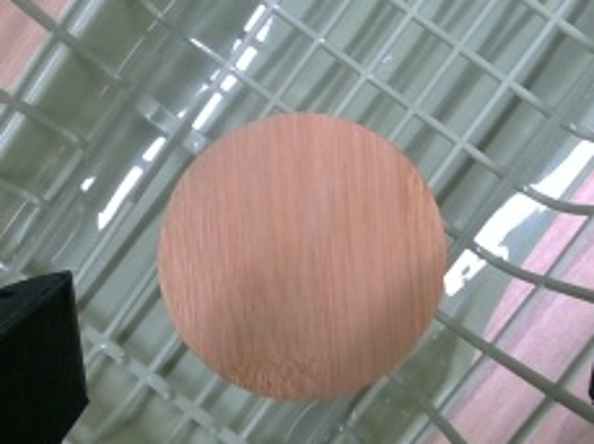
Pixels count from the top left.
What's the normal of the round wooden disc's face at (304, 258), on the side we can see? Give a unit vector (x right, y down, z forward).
x=-0.03, y=-0.07, z=-1.00
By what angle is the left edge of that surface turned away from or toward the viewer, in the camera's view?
away by 1 degree
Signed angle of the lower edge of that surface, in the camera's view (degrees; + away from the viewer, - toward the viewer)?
0
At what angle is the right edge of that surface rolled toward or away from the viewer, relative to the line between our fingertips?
toward by 3 degrees
